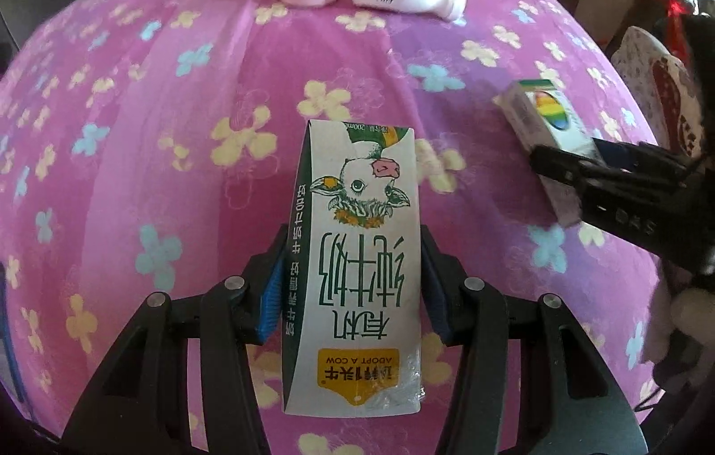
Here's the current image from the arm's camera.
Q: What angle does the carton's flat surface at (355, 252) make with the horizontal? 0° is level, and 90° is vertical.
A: 3°.
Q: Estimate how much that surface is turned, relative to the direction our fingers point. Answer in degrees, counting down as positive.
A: -42
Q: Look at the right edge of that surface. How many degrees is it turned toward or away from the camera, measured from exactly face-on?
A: Away from the camera by 6°.
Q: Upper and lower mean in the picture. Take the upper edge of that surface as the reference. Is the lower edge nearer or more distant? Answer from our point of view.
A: Nearer.
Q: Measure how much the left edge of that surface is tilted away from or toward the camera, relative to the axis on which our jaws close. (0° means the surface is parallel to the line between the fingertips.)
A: Toward the camera by 5°.
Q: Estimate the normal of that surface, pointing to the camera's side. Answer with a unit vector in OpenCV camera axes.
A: x=0.12, y=-0.24, z=-0.96
